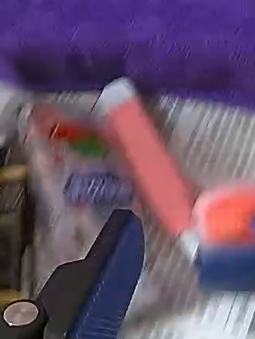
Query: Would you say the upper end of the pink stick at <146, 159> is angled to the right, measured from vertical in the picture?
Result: no
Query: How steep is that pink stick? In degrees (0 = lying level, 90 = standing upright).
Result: 0°
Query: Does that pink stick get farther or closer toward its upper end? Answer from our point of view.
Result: farther
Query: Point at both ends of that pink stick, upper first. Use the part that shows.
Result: <105, 86> and <190, 231>
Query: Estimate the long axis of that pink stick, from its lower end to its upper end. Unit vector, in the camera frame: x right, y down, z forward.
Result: x=-0.40, y=-0.73, z=0.55
